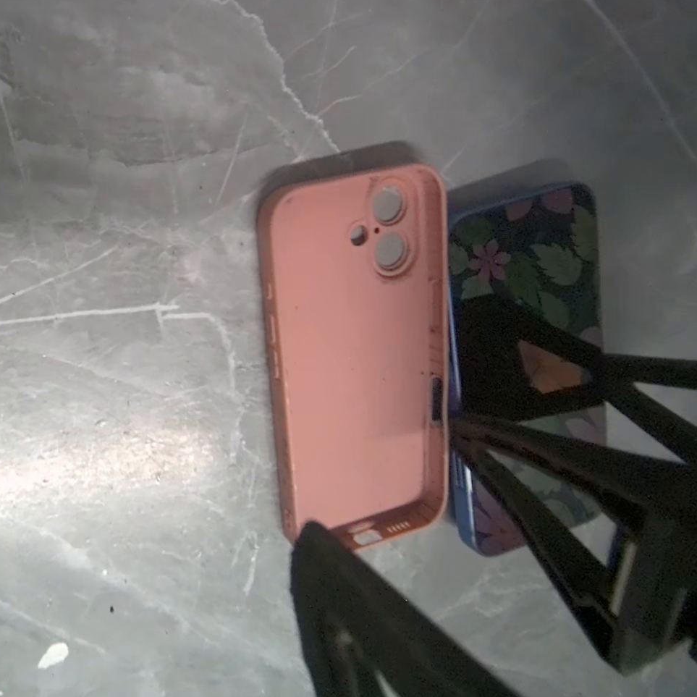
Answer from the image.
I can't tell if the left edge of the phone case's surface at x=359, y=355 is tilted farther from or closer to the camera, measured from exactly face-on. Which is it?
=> closer to the camera
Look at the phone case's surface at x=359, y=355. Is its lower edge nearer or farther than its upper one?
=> farther
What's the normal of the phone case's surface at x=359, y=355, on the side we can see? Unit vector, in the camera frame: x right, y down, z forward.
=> (0.65, 0.26, -0.72)
